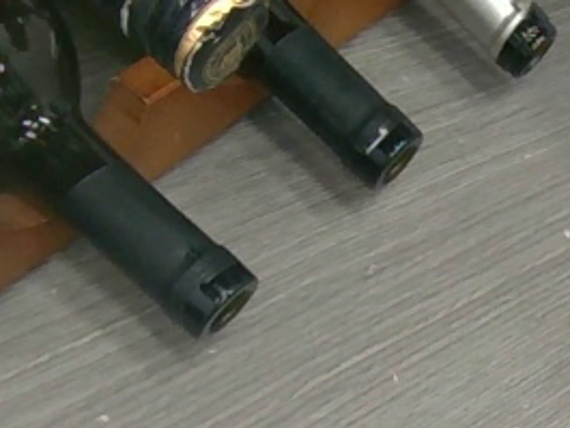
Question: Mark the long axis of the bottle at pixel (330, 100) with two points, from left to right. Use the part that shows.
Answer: (248, 31) and (405, 165)

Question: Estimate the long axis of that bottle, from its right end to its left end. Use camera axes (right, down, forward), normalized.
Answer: x=-0.74, y=-0.60, z=0.31

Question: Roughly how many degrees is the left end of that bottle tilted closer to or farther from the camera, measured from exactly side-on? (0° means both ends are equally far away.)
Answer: Farther from the camera by 20 degrees.

